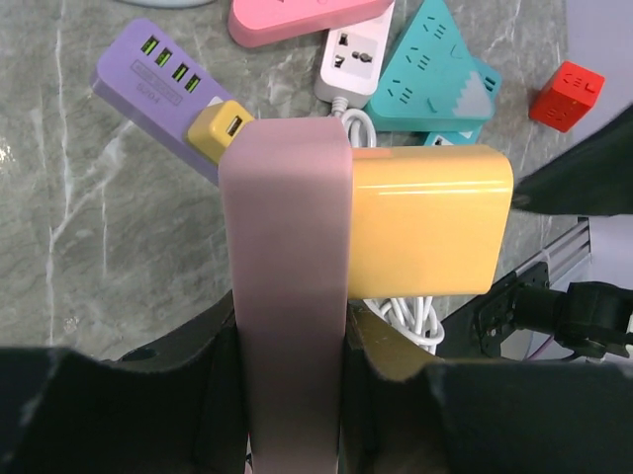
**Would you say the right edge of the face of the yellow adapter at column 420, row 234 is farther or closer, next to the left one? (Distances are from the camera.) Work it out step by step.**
Normal (right, down, forward): x=0.07, y=0.45, z=-0.89
Result: farther

